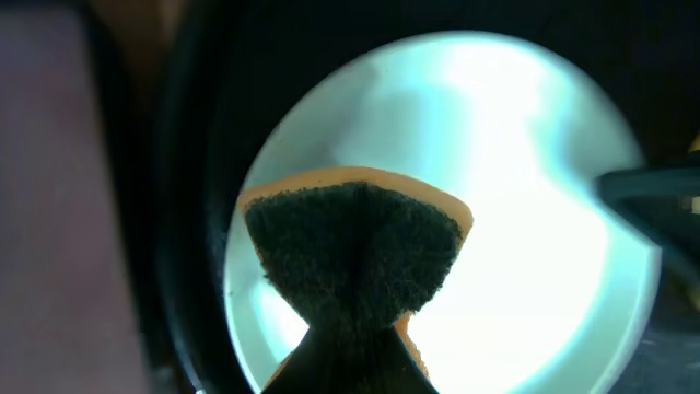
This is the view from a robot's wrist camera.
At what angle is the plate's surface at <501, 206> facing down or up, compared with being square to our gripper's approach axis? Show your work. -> Normal (right, down, forward): [0.16, 0.11, -0.98]
Fingers: [0.01, -0.44, 0.90]
Result: Up by 19°
